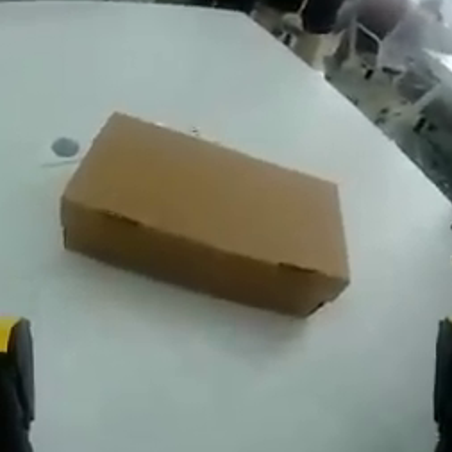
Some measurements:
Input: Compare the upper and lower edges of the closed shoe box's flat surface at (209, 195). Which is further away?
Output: Upper
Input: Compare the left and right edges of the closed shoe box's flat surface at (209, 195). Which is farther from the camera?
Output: Right
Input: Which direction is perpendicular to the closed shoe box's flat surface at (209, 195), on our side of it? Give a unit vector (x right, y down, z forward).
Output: x=0.30, y=-0.60, z=-0.74
